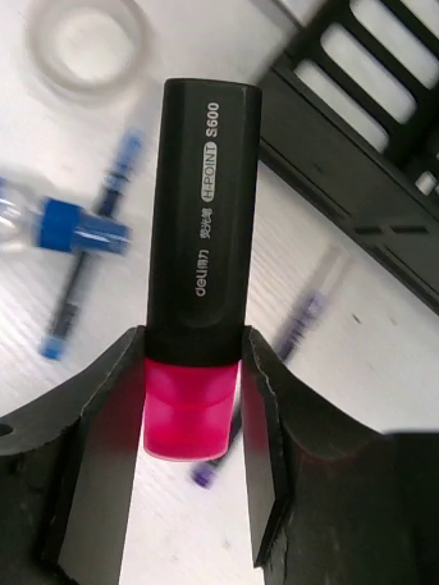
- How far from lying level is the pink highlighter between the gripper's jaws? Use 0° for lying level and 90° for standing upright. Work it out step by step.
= Ends: upper [216, 81]; lower [184, 460]
Axis, lower to upper (right, down, forward): (0.09, -0.95, -0.29)
Up: (0.17, 0.11, -0.98)
Result: 11 deg
